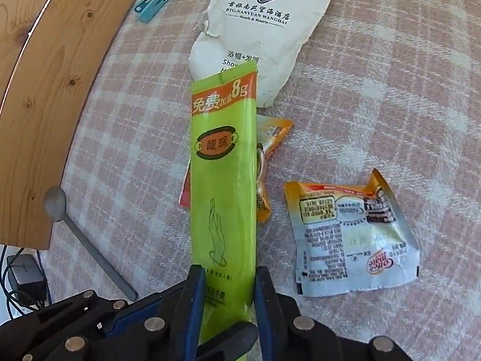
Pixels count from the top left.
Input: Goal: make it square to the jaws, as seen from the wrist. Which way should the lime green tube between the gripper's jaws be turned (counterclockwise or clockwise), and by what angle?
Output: Turn it 2° clockwise
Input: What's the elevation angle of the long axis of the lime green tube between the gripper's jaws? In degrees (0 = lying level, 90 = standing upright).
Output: 2°
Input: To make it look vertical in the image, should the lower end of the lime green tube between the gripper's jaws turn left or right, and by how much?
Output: Turn it 2° left
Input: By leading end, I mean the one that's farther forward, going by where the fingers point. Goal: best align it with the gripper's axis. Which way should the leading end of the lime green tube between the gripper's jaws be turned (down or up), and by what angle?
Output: Turn it 72° down
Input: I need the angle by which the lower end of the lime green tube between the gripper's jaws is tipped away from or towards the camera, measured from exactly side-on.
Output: 5° towards the camera
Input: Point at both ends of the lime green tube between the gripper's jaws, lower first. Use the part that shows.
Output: (x=228, y=340) and (x=220, y=61)
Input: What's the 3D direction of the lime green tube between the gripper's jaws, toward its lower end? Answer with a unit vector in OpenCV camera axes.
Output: x=0.03, y=0.99, z=-0.15
